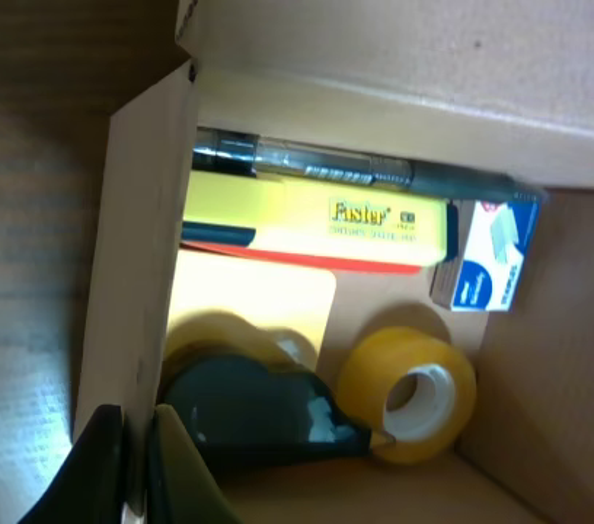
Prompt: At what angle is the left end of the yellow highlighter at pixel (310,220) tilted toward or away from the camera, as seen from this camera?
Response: 39° toward the camera

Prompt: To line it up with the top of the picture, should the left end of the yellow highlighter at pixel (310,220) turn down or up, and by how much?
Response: Turn it 6° down

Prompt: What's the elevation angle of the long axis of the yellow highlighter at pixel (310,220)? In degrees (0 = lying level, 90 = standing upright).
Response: 5°

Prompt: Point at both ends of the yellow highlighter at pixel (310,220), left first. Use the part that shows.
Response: (184,206) and (458,236)

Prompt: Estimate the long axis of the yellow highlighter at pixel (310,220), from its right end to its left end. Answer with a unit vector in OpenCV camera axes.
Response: [-0.81, -0.07, -0.58]

